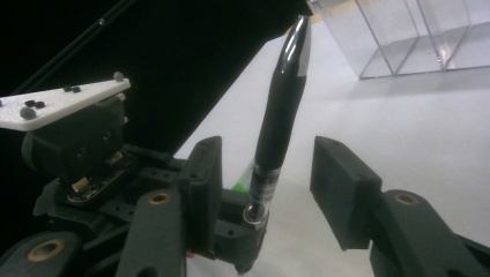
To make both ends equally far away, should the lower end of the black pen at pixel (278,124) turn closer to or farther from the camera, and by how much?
Turn it 32° closer to the camera
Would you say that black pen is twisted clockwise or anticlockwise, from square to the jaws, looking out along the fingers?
Clockwise
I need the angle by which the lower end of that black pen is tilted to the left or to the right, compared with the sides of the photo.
14° to the left
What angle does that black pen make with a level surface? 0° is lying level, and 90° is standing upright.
42°
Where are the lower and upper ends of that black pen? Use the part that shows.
(253,224) and (305,16)
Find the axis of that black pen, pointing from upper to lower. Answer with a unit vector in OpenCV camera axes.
x=-0.15, y=0.84, z=0.52
